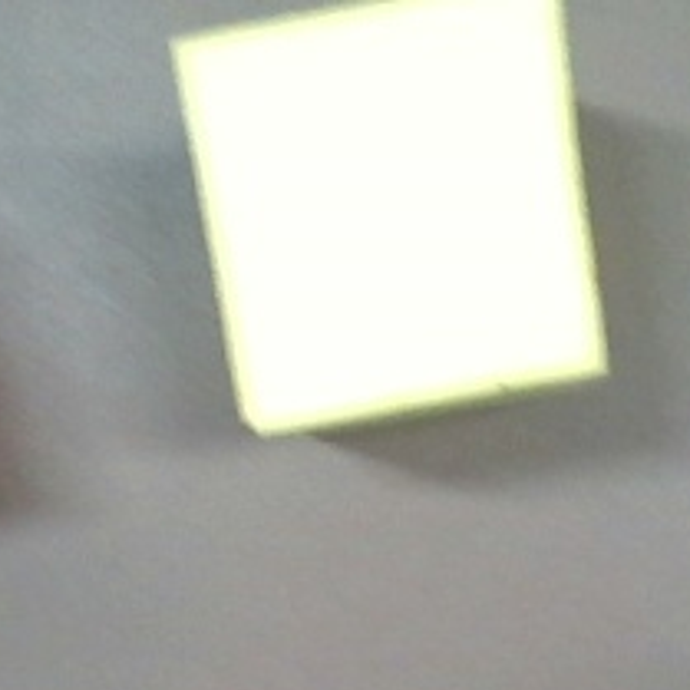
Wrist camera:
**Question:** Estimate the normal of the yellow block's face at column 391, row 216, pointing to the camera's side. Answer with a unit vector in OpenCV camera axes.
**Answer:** x=-0.12, y=-0.08, z=-0.99

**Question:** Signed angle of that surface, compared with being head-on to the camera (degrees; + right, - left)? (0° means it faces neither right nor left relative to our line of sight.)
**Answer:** -5

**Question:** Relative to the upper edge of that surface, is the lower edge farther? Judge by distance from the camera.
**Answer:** no

